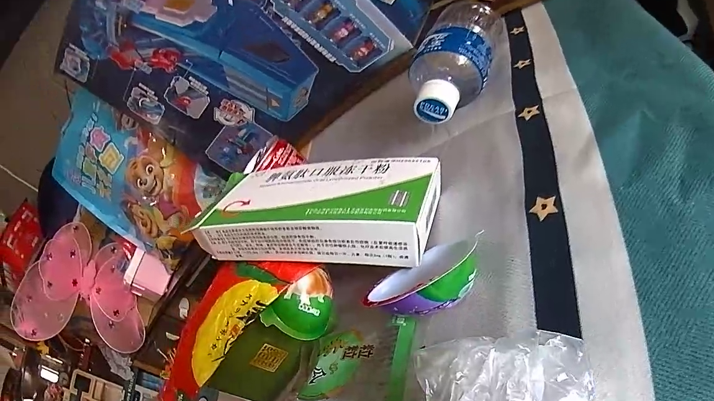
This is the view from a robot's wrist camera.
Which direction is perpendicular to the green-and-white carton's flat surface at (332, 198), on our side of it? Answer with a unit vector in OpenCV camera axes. (-0.17, -0.84, -0.52)
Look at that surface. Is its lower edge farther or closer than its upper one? Closer
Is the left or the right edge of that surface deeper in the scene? Left
